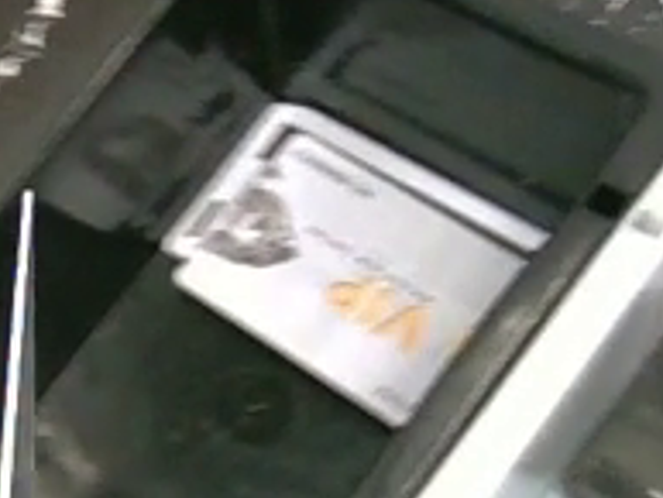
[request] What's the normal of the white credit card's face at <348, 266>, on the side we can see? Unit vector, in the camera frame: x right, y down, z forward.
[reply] x=-0.06, y=-0.47, z=-0.88
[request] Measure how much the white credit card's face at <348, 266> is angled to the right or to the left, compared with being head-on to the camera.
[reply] 3 degrees to the left
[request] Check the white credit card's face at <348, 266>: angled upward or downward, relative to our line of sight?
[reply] upward
